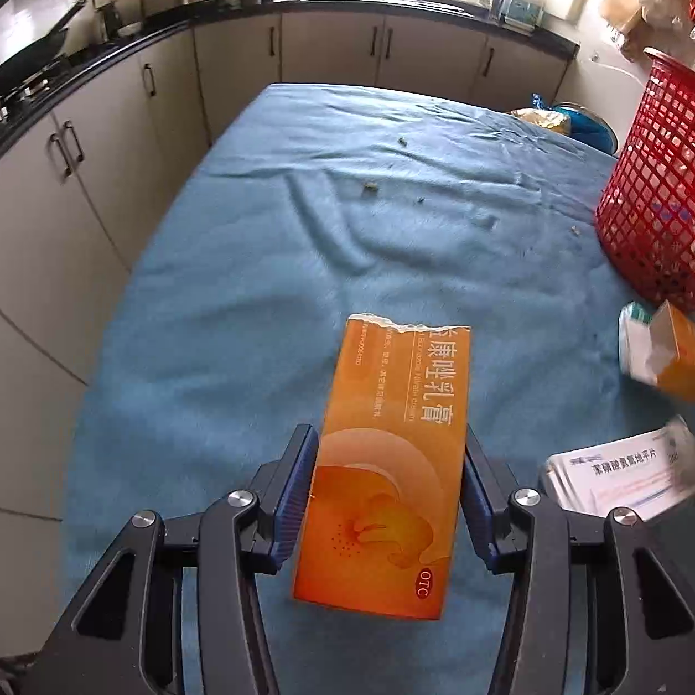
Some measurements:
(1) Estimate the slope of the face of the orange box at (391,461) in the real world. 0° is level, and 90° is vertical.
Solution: 13 degrees
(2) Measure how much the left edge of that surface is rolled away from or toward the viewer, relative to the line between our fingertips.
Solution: 6 degrees away from the viewer
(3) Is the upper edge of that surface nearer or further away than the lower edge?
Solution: further away
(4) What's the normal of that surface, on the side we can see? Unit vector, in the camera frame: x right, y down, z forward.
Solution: x=-0.18, y=-0.49, z=-0.85
